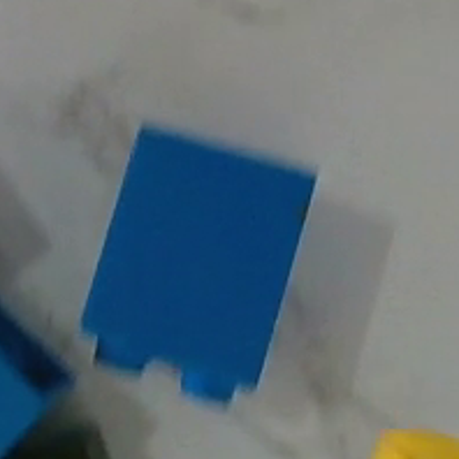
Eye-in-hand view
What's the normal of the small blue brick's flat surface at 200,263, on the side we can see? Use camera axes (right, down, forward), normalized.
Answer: (-0.03, -0.04, -1.00)
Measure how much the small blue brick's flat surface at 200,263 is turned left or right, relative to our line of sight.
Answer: Left by 3°.
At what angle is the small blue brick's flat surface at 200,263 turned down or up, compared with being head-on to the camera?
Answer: 0°.
